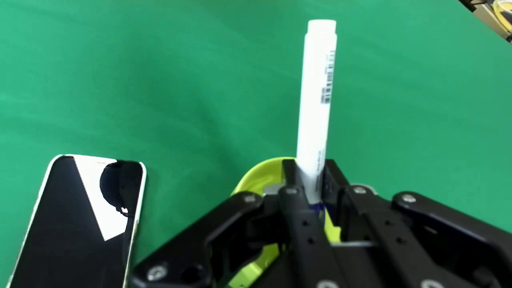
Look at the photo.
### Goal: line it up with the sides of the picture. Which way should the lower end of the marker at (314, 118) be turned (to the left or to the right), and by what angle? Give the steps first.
Ends: lower (307, 211); upper (322, 19)
Result: Turn it 4° to the right

